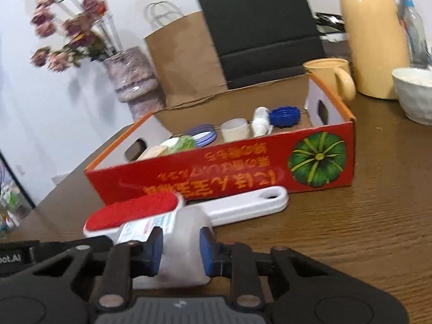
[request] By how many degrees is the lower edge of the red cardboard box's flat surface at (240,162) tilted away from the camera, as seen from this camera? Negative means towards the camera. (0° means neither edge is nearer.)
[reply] 34
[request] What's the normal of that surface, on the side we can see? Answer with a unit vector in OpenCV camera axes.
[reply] [-0.19, 0.55, -0.82]
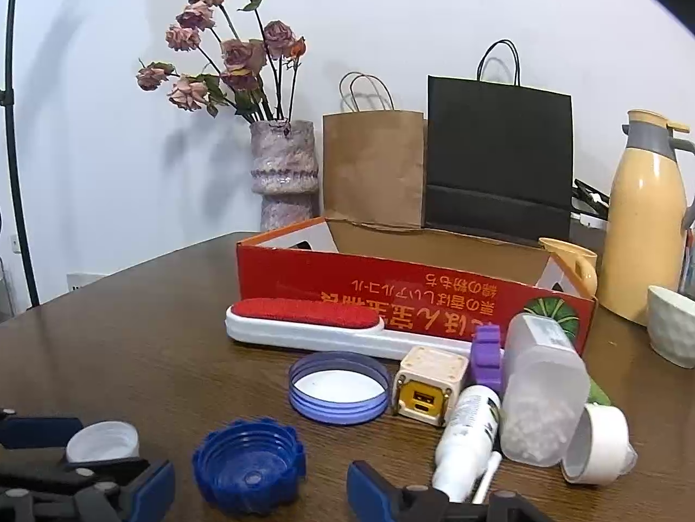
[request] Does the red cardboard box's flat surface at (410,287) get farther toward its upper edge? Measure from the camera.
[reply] no
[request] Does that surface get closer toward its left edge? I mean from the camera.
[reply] no
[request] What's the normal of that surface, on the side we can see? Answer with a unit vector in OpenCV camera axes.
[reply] [-0.29, 0.23, -0.93]
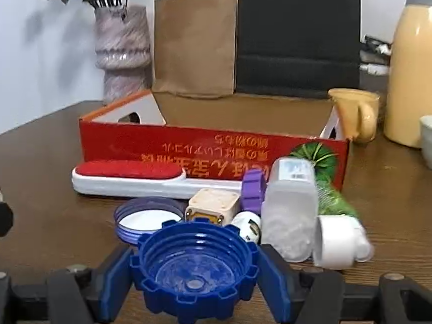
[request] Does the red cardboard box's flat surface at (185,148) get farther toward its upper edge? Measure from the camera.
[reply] no
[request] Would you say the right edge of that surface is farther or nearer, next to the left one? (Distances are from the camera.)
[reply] nearer
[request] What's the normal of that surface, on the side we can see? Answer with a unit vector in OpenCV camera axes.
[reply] [-0.21, 0.38, -0.90]
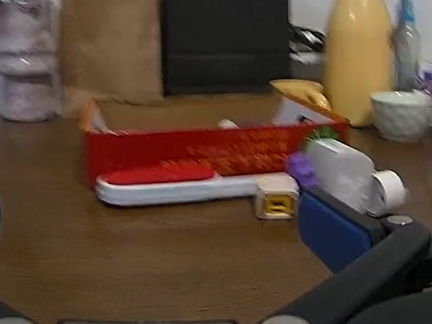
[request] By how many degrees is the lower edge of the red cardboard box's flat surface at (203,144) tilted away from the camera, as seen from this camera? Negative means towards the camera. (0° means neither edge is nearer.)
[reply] 17
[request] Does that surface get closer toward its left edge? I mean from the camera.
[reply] yes
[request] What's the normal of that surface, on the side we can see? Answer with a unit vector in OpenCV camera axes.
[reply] [0.22, 0.31, -0.92]
